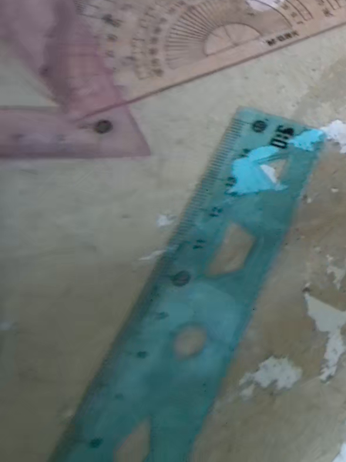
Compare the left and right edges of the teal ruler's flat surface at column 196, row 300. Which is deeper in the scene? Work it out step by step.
Normal (right, down, forward): (-0.31, -0.10, -0.95)
Result: Left.
